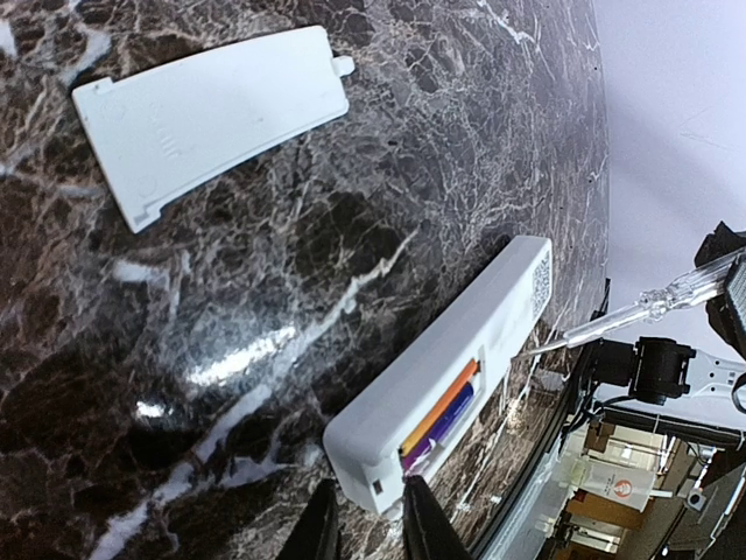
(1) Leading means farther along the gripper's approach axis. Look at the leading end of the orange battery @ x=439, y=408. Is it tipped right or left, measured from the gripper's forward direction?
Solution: right
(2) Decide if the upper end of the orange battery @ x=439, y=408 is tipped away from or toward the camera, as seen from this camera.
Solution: away from the camera
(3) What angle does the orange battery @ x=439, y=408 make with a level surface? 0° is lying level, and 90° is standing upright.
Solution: 2 degrees
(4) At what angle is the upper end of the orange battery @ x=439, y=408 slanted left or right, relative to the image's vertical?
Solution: right by 39 degrees
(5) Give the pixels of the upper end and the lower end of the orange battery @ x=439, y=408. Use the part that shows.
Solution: x=476, y=361 and x=400, y=453
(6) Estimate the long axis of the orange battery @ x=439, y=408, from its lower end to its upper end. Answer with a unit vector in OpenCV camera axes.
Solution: (0.63, -0.48, 0.61)
